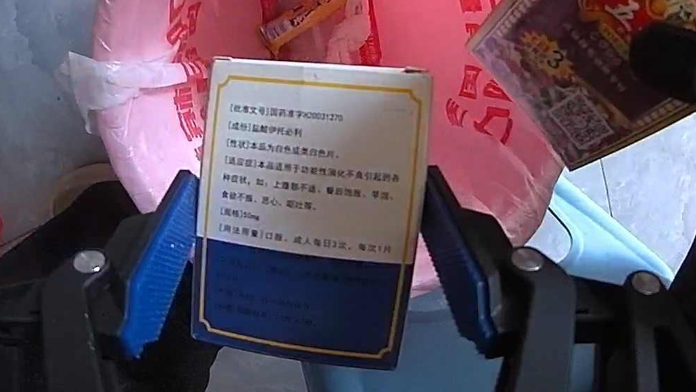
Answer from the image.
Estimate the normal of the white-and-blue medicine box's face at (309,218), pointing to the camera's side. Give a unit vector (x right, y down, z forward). x=-0.08, y=0.13, z=-0.99
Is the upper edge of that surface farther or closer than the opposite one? closer
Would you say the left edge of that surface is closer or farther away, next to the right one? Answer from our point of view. farther away
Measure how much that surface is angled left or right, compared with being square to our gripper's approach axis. left by 11 degrees
